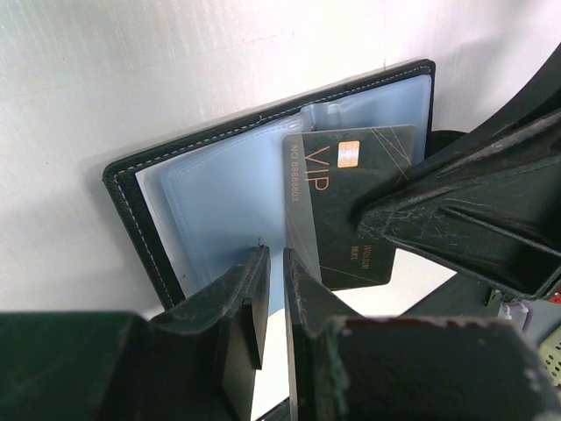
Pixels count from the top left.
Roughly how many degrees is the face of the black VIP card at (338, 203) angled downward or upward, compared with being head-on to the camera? 27 degrees down
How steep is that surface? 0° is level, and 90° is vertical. 26 degrees
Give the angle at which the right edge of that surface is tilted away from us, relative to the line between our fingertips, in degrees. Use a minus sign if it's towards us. 7
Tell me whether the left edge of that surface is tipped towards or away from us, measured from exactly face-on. towards
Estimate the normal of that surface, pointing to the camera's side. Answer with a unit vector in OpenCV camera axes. x=0.10, y=0.46, z=-0.88
